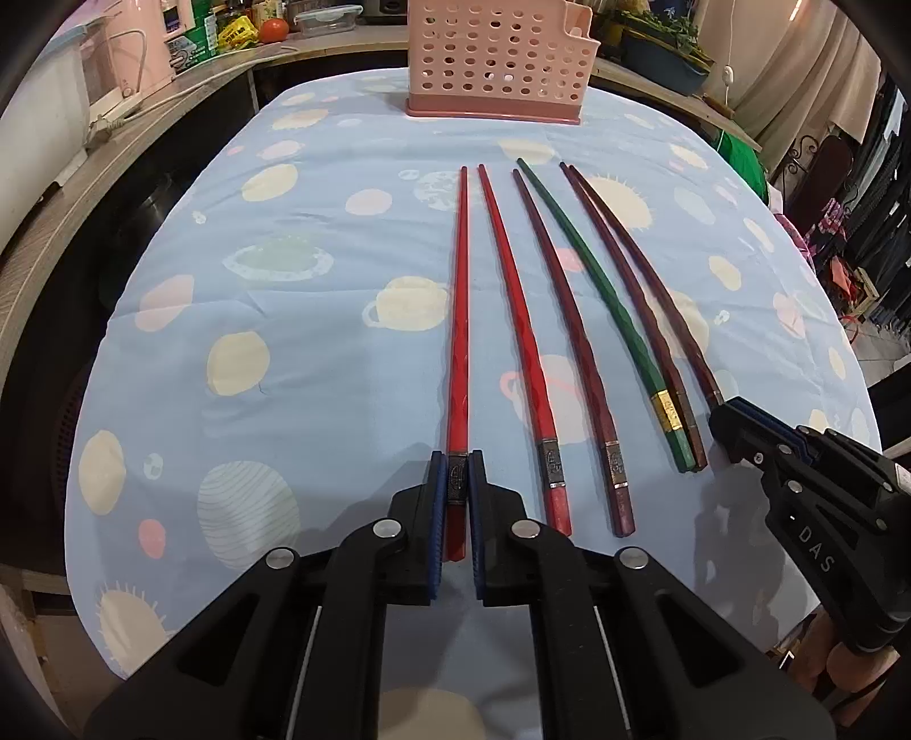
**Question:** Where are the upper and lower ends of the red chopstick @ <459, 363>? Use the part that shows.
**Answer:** <463, 167> and <454, 560>

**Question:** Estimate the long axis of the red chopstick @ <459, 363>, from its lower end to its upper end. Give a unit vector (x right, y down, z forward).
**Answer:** (0.03, -0.87, 0.48)

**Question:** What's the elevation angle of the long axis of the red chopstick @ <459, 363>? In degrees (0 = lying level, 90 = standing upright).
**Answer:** 2 deg.

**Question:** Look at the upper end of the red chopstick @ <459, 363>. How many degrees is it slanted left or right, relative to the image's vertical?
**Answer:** 1 deg right.

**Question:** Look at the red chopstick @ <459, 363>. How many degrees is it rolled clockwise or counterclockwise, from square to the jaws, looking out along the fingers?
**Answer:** 2 deg clockwise.

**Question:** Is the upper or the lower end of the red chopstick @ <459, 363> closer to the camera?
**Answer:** Lower.

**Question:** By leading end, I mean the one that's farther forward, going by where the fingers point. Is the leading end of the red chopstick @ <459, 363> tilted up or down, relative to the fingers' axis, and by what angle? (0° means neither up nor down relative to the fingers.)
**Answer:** 46 deg up.

